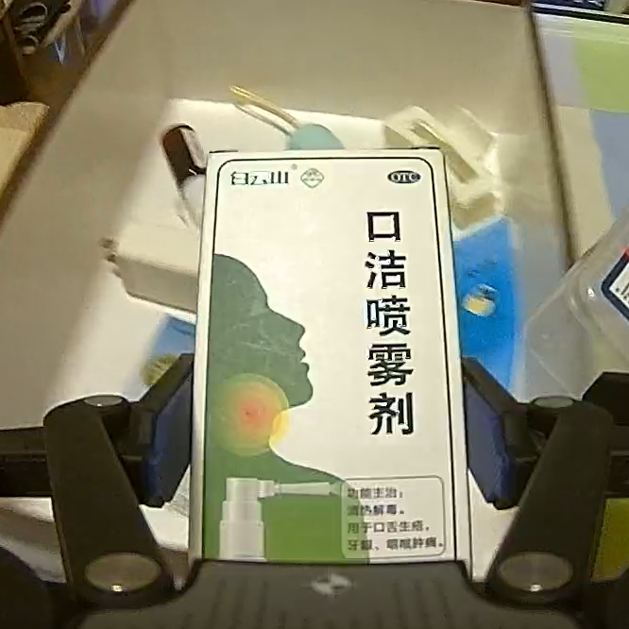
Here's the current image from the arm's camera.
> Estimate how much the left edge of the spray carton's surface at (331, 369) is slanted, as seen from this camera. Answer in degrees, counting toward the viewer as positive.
-1
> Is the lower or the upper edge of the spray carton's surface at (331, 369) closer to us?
lower
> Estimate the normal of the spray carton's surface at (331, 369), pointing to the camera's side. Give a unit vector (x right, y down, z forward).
x=-0.03, y=-0.27, z=-0.96
